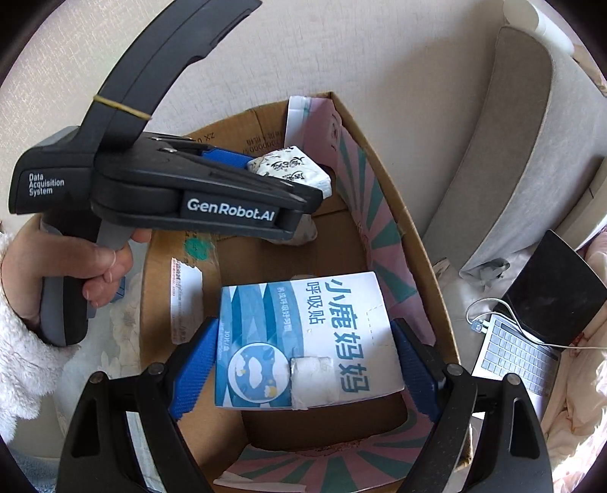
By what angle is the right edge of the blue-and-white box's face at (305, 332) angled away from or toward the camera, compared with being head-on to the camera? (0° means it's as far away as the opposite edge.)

3° toward the camera

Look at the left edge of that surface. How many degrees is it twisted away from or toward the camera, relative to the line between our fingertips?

4° away from the camera

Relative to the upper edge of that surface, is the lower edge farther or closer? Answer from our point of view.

closer

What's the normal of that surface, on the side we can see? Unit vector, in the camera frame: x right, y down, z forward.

x=-0.06, y=-0.65, z=-0.76

